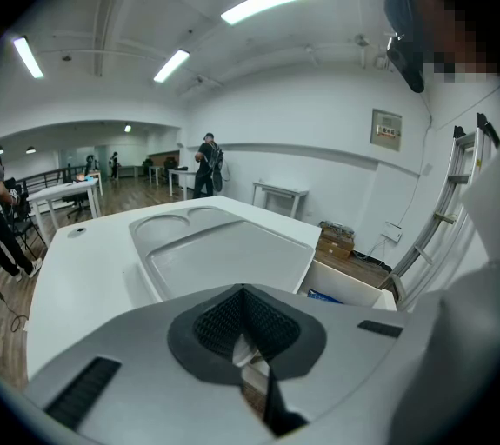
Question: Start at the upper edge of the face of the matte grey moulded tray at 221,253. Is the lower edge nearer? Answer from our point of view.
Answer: yes

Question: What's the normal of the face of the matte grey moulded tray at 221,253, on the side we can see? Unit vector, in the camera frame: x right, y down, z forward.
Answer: (0.15, -0.90, -0.40)

